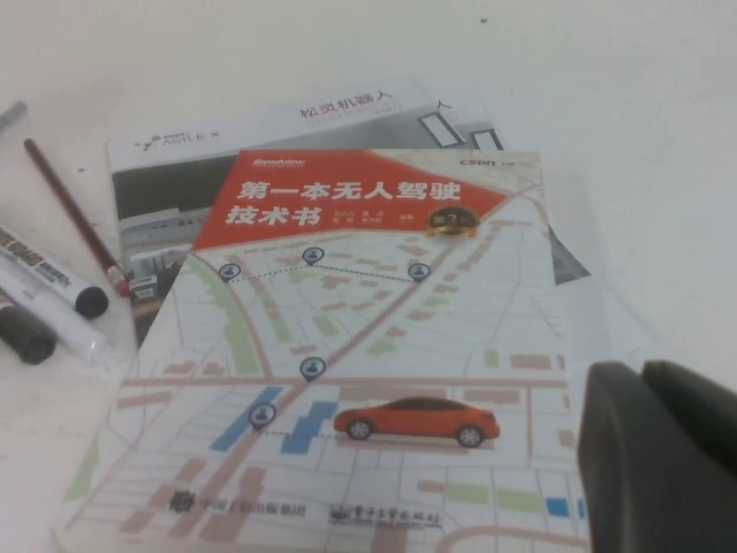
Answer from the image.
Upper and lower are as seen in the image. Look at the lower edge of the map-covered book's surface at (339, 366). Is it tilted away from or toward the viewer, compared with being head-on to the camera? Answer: toward the viewer
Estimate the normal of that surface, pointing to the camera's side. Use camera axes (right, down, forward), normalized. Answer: x=-0.05, y=-0.75, z=-0.65
